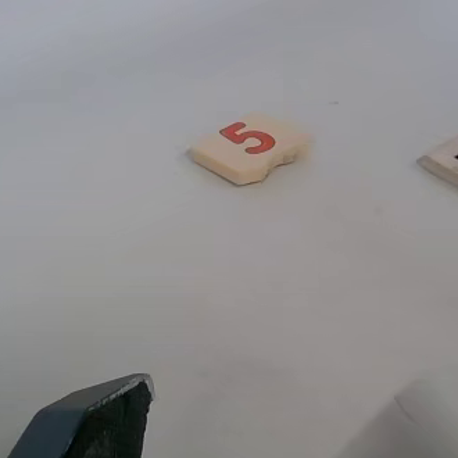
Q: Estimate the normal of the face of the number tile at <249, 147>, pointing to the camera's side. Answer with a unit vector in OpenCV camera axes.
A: x=0.03, y=-0.77, z=-0.64
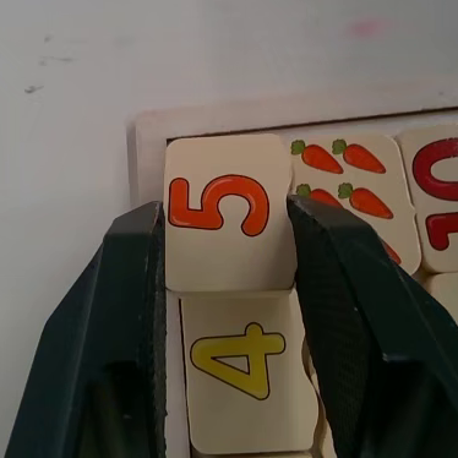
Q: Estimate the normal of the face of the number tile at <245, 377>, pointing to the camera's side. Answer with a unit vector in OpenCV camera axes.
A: x=-0.02, y=-0.13, z=-0.99
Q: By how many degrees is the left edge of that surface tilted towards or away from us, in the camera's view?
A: 0°
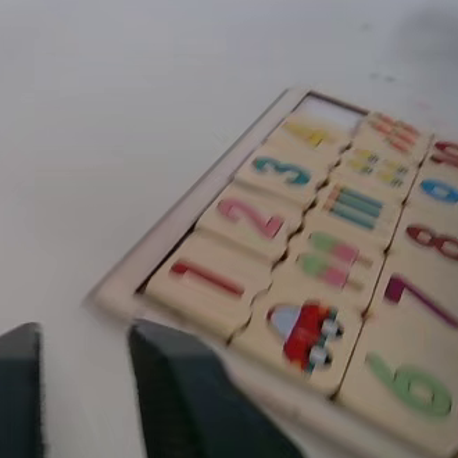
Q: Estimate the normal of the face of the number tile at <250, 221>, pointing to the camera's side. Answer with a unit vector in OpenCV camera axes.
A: x=0.29, y=-0.78, z=-0.55
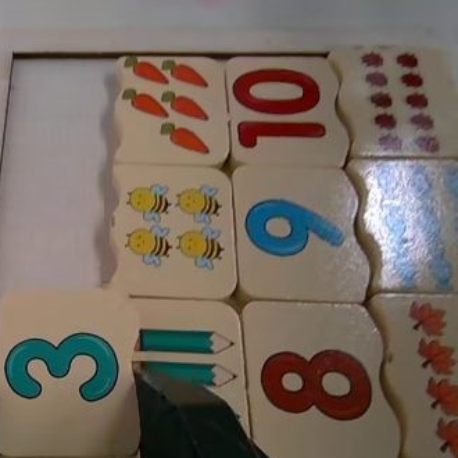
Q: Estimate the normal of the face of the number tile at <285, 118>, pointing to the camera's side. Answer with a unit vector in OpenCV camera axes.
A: x=0.27, y=-0.54, z=-0.80
